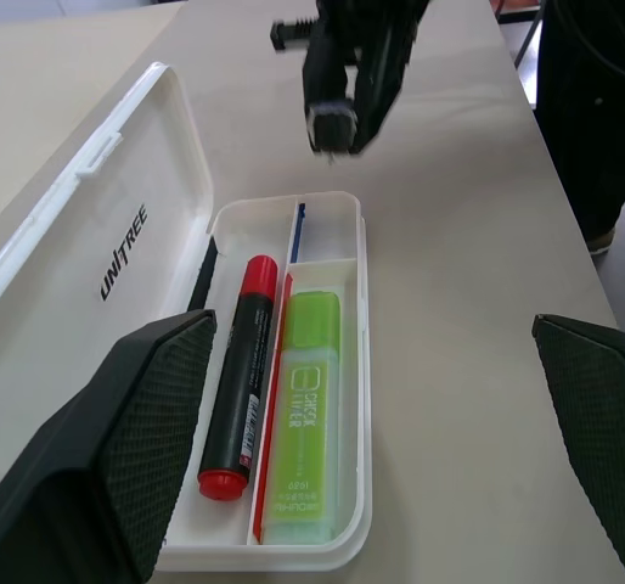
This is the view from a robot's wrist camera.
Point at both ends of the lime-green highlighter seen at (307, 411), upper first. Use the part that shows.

(316, 290) and (296, 545)

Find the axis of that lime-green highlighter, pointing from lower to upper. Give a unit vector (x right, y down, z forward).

x=0.07, y=-0.76, z=0.65

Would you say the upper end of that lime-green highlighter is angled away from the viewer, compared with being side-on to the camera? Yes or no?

Yes

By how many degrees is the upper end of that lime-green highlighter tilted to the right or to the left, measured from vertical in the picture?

4° to the right

